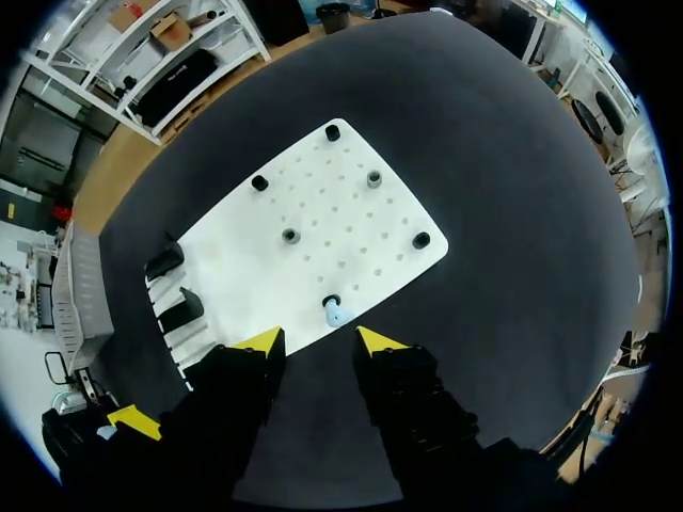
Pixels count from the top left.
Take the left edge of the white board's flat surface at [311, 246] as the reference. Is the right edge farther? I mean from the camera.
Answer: no
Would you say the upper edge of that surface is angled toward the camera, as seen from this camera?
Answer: no
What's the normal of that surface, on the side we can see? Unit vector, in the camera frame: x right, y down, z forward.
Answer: [-0.13, -0.12, -0.98]
